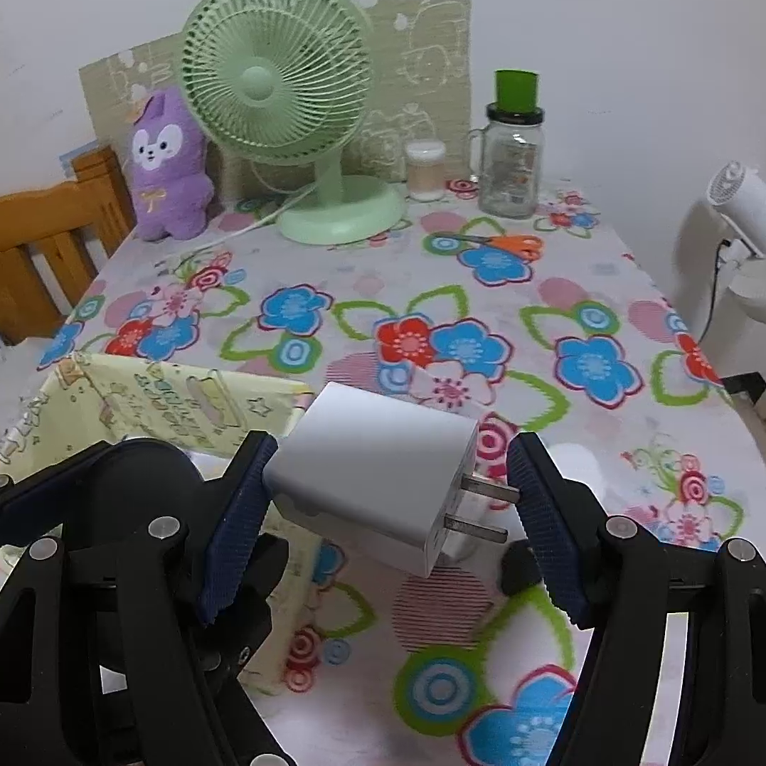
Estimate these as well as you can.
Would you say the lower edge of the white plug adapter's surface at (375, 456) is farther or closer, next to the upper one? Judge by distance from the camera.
closer
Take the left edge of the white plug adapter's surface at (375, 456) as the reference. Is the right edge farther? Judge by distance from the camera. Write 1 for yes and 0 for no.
0
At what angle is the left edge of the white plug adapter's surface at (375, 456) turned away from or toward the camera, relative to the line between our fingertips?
6 deg away from the camera
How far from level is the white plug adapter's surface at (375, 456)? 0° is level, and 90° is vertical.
3 deg
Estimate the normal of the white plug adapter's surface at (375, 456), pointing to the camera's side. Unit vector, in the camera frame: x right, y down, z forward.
(-0.12, -0.68, -0.72)
